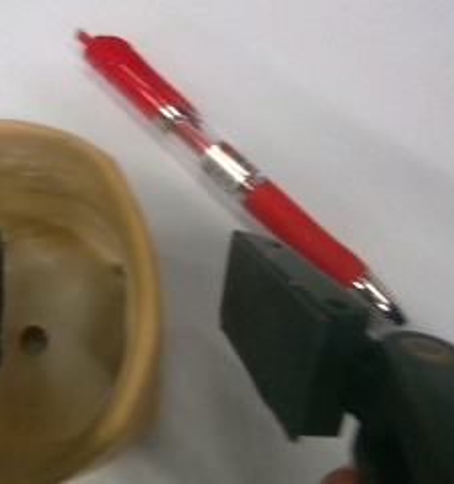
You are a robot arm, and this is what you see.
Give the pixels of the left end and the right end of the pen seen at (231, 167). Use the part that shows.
(81, 30) and (400, 324)

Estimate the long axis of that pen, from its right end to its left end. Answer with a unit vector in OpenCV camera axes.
(-0.67, -0.72, 0.19)

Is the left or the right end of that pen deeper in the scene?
The left end.

